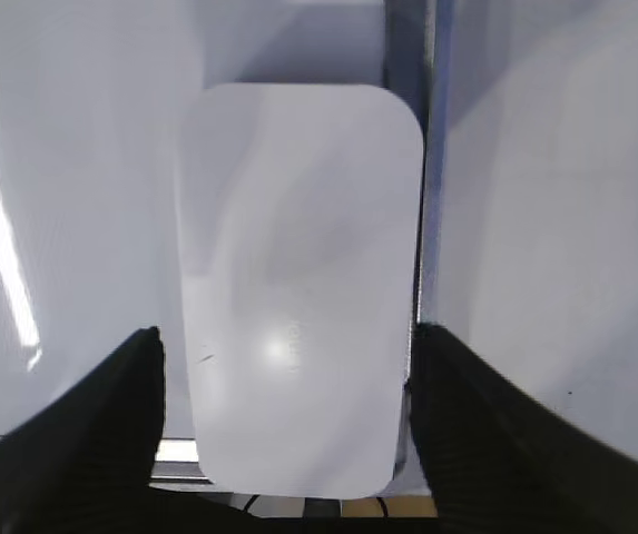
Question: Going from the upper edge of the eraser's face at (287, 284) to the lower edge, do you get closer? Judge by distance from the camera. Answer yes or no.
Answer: no

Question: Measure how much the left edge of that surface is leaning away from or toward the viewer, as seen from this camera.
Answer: 5° away from the viewer

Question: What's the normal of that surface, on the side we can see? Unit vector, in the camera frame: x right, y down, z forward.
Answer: x=-0.02, y=0.38, z=-0.93

